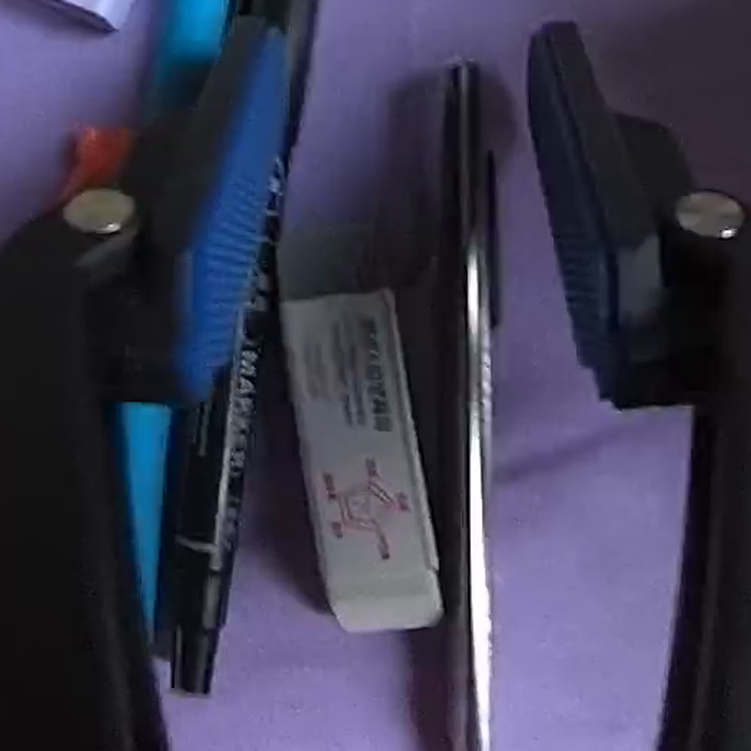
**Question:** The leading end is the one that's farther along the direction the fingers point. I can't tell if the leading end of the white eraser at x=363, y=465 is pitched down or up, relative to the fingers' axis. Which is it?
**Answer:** up

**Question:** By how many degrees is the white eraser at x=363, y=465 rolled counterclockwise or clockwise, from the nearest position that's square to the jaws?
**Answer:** 14° counterclockwise

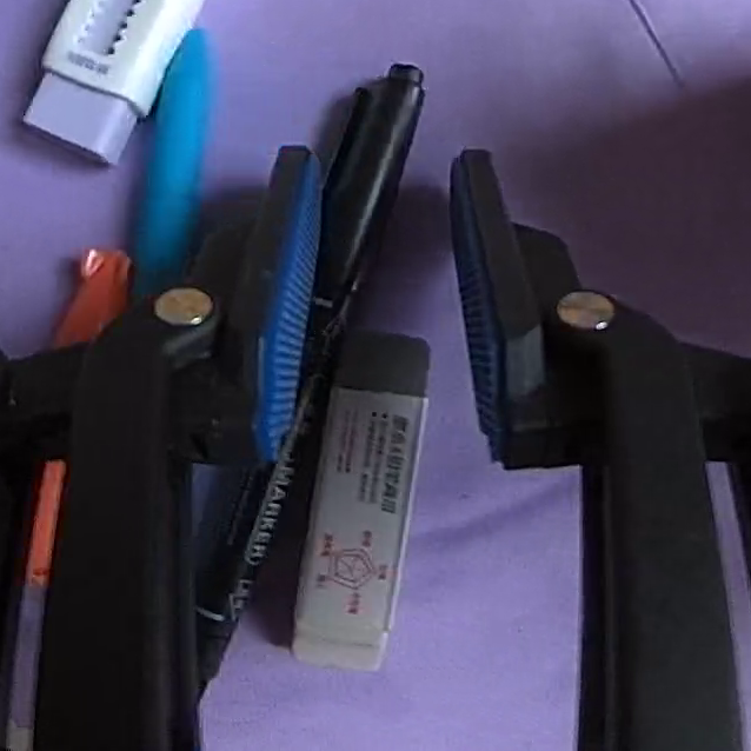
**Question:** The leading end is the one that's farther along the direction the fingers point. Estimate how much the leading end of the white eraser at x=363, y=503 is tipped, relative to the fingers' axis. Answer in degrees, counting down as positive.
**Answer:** -41

